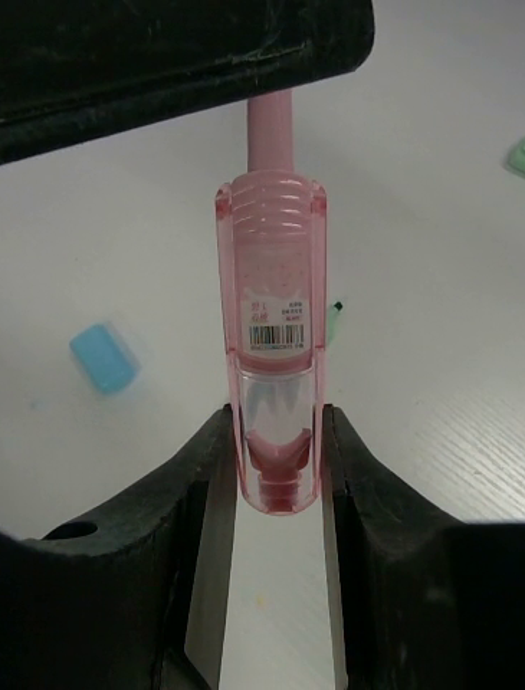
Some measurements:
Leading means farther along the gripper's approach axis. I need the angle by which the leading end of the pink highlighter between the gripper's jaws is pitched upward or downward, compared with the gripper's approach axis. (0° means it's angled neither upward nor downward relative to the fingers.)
48 degrees up.

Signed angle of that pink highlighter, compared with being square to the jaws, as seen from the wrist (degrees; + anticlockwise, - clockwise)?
2

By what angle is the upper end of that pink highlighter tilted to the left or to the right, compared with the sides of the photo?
3 degrees left.

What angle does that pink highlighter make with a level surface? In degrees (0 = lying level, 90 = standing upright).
27 degrees.

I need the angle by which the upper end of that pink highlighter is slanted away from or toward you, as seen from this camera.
4 degrees toward.

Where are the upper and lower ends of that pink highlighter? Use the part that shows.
(265, 91) and (284, 513)

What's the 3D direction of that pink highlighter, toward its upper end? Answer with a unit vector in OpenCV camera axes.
[-0.05, -0.99, -0.13]

